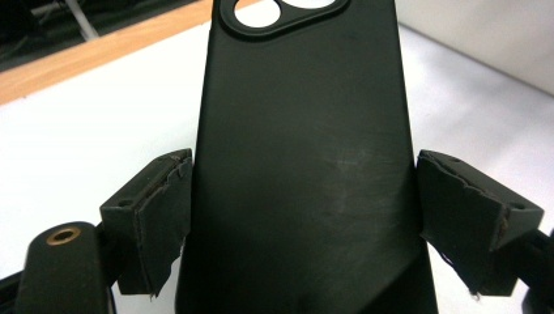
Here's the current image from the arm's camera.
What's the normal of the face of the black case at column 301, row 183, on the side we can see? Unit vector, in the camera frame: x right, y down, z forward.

x=0.01, y=-0.29, z=-0.96

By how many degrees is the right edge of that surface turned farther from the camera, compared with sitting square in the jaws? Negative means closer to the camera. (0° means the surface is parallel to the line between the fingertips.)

1

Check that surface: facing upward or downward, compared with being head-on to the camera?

up

